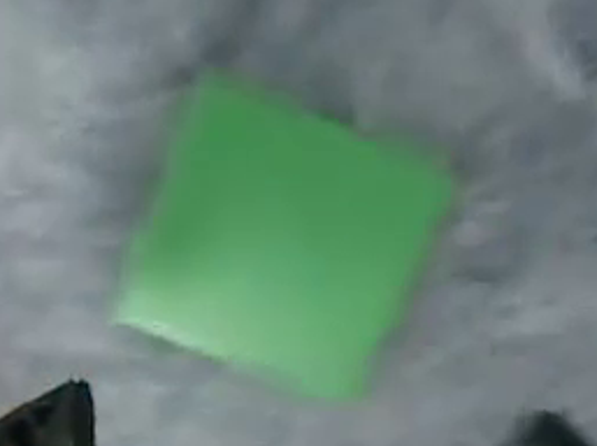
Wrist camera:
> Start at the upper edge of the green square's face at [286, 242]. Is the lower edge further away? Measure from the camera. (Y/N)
Y
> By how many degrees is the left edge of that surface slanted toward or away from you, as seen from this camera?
Toward by 1 degree.
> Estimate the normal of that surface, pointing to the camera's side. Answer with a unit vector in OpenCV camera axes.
[0.03, 0.15, -0.99]
